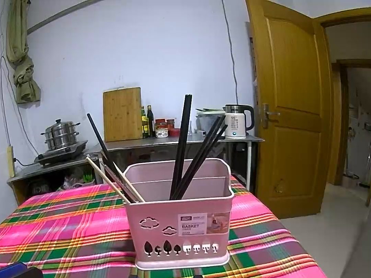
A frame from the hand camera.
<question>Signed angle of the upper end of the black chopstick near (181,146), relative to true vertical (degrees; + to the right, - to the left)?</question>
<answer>13</answer>
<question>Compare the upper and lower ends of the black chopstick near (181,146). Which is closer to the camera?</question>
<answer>the upper end</answer>
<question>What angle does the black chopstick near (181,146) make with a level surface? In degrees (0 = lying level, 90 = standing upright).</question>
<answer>77°</answer>
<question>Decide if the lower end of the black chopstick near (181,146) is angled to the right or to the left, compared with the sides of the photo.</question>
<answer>to the left</answer>
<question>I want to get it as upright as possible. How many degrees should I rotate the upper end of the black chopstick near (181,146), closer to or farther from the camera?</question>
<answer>turn it closer to the camera by 1°</answer>
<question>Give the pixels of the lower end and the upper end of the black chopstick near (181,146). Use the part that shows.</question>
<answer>(173,200) and (189,94)</answer>
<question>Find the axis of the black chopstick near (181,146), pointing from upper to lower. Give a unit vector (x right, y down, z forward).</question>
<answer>[-0.16, 0.98, 0.12]</answer>
